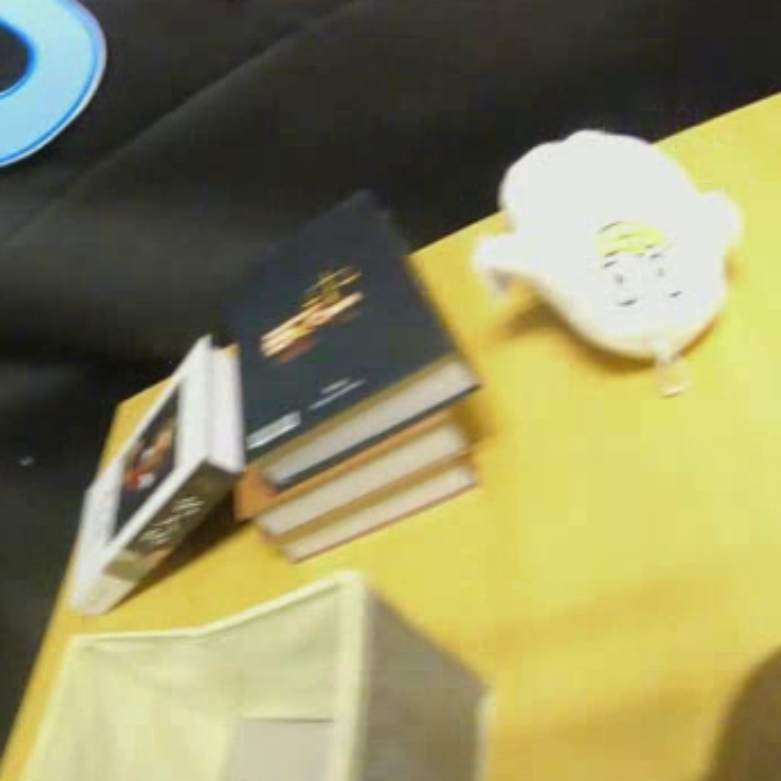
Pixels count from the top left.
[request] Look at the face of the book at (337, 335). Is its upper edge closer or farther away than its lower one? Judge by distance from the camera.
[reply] Farther away.
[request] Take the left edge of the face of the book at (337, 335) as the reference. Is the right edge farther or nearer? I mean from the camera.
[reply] Nearer.
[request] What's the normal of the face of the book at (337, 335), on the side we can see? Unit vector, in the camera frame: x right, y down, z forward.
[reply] [-0.49, -0.63, -0.60]
